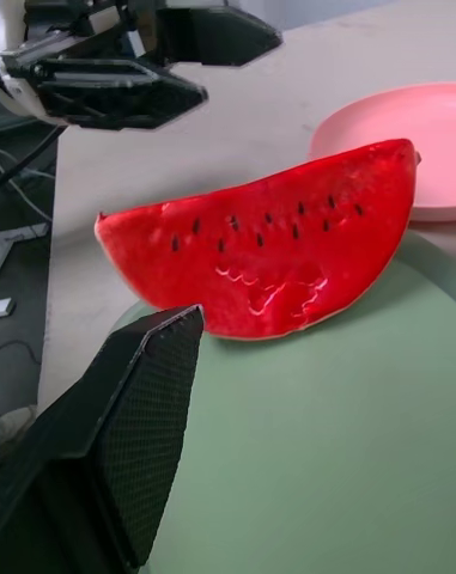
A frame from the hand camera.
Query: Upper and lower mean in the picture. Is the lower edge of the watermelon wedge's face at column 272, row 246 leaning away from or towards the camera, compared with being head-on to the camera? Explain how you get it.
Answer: Normal (right, down, forward): [0.03, 0.25, -0.97]
Result: away
